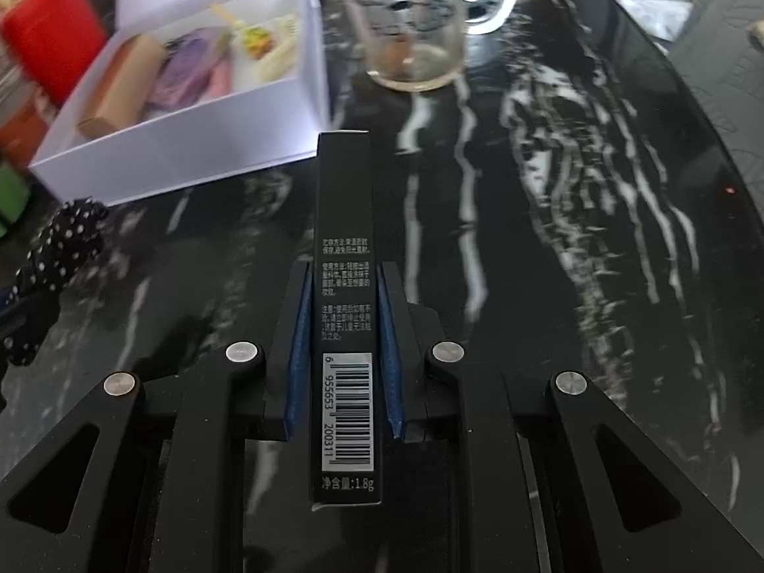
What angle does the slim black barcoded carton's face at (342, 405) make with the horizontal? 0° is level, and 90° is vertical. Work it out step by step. Normal (right, down, forward): (0.07, -0.35, -0.93)
Up: (-0.16, -0.43, -0.89)
Result: 14°
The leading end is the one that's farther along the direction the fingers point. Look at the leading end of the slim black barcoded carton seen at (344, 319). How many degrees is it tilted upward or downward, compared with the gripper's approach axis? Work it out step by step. Ends: upper (340, 131); lower (349, 504)
Axis, lower to upper (right, down, forward): (-0.07, -0.94, 0.32)
Fingers: (-0.09, -0.52, 0.85)
Result: 39° up
